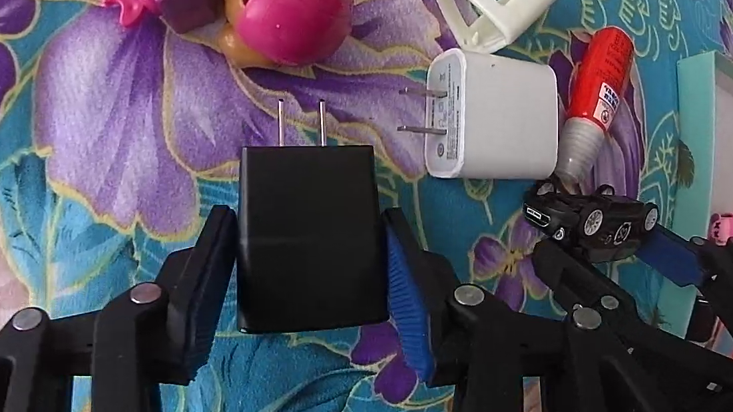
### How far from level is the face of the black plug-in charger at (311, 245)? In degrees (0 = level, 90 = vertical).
11°

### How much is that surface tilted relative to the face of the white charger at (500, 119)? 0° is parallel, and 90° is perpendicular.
10°

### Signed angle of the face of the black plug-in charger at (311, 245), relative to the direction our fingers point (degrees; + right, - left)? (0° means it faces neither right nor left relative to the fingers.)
2

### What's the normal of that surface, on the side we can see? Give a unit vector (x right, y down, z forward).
[0.19, -0.04, -0.98]

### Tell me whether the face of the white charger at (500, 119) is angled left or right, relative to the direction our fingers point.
right

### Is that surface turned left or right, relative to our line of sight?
right

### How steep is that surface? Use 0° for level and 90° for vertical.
1°

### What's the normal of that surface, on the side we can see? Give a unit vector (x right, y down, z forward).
[0.30, 0.10, -0.95]

